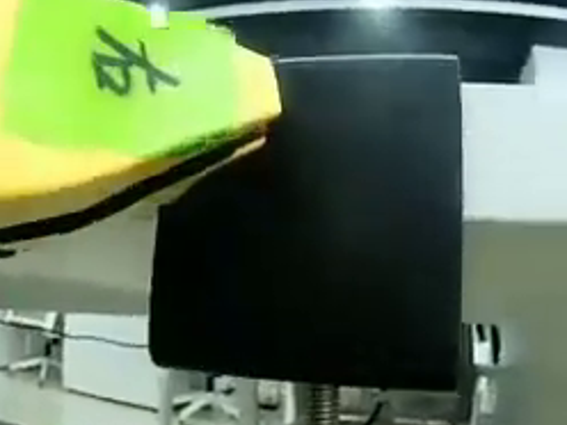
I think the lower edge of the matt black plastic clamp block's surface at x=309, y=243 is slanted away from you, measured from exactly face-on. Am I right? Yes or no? no
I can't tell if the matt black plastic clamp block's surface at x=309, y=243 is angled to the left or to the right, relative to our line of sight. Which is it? to the left
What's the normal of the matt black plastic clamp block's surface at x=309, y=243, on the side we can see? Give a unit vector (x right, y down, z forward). (-0.23, -0.20, -0.95)
